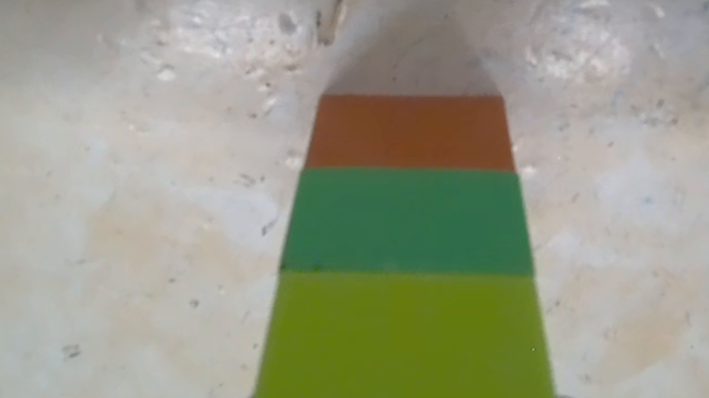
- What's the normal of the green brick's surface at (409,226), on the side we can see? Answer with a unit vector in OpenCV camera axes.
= [-0.05, -0.76, -0.64]
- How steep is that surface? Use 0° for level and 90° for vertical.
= 89 degrees.
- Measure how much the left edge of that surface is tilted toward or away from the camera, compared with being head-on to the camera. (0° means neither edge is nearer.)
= Away by 1 degree.
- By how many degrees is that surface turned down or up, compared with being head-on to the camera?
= Up by 48 degrees.
